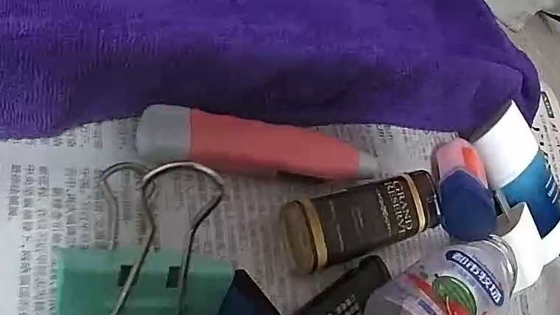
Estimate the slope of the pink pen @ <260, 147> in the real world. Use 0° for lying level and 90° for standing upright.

1°

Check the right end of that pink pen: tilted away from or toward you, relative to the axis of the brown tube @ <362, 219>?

Toward me

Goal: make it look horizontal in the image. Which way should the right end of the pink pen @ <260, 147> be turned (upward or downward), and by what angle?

Turn it 9° upward

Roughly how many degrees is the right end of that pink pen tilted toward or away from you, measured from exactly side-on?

28° away from me

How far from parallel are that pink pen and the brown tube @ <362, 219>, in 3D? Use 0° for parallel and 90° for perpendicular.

19°

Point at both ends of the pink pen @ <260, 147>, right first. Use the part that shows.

<380, 167> and <137, 129>

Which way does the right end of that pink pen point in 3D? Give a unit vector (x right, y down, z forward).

(0.87, 0.13, 0.47)

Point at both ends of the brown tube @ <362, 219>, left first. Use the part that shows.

<287, 246> and <435, 187>

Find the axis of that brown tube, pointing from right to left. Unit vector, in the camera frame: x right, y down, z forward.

(-0.77, 0.15, -0.62)

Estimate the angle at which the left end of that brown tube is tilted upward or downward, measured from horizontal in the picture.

22° downward

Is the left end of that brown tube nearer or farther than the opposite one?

Nearer

